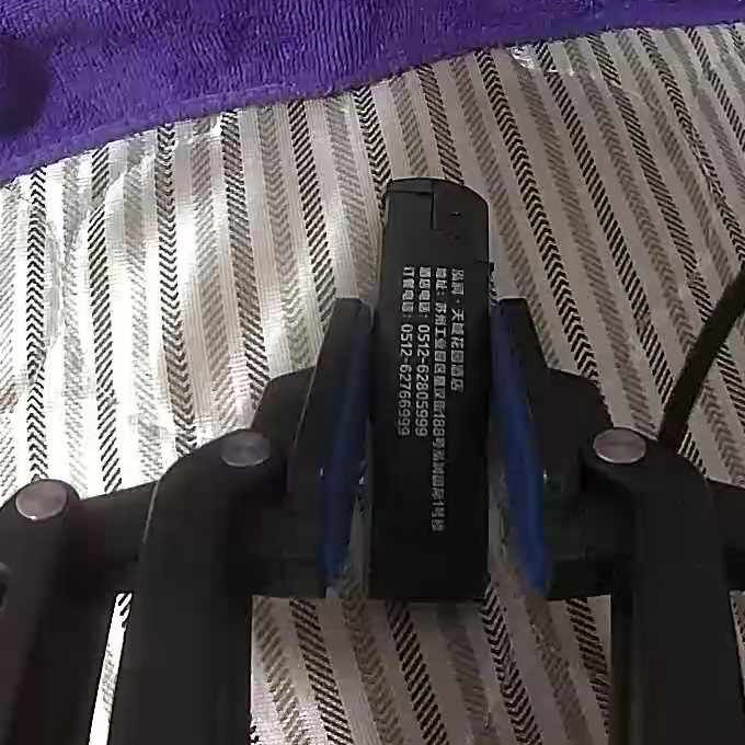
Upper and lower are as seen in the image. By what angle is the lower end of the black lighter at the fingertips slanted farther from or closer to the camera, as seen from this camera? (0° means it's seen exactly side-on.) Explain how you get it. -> Ends: lower <425, 603>; upper <436, 178>
Axis, upper to lower (right, down, forward): x=-0.05, y=0.98, z=-0.18
Result: 10° closer
